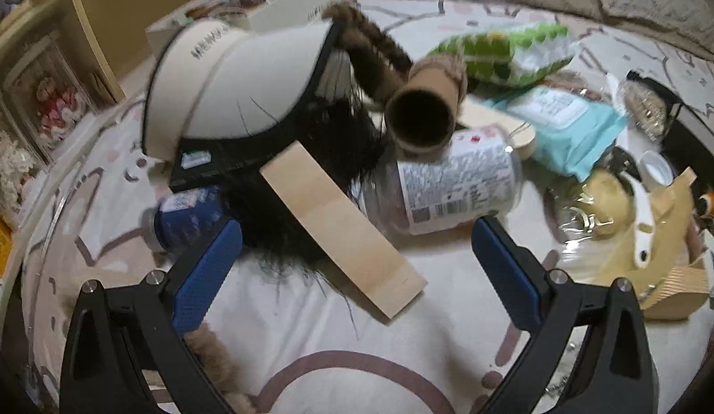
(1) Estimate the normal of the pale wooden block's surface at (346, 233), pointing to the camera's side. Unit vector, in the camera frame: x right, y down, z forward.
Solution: x=0.12, y=-0.15, z=-0.98
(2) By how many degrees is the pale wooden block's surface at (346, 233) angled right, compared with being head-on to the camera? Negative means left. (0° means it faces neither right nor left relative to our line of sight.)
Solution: 5
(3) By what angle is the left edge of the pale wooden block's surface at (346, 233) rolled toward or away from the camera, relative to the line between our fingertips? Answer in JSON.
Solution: {"direction": "toward", "degrees": 5}
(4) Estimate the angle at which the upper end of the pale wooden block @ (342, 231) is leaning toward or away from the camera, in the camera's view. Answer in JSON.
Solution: {"direction": "none", "degrees": 0}
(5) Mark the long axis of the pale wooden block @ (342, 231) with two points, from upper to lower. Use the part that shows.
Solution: (279, 154) and (410, 303)
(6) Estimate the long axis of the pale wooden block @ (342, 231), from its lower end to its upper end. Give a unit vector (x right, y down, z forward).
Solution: x=-0.66, y=-0.75, z=0.04
